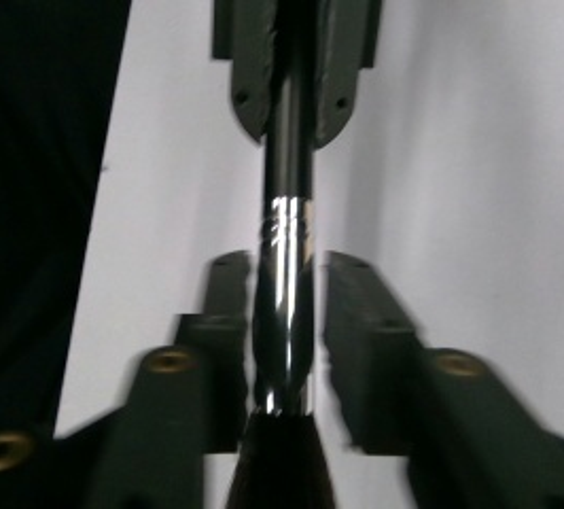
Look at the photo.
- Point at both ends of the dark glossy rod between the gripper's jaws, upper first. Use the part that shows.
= (294, 0) and (282, 413)
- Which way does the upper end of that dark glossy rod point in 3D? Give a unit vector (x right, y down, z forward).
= x=0.03, y=-1.00, z=0.08
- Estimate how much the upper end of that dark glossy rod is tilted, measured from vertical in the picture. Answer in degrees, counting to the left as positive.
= -2
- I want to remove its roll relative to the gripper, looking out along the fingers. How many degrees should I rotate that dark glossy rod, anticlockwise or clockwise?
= Turn it anticlockwise by 2°
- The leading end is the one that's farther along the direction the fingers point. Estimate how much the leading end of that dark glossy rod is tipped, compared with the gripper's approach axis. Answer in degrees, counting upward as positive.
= 68
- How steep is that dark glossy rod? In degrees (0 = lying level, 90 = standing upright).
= 7°
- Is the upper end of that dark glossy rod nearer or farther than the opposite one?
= Farther
